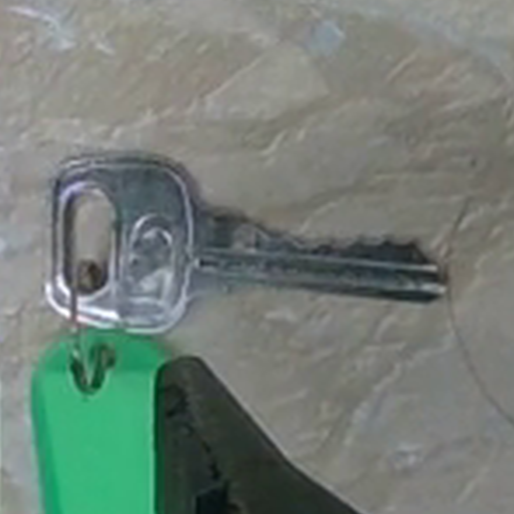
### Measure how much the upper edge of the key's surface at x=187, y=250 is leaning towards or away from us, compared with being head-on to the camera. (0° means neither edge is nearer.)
Towards by 20 degrees

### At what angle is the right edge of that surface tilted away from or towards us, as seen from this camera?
Towards by 8 degrees

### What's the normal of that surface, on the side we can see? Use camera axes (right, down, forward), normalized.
(-0.08, 0.35, -0.93)

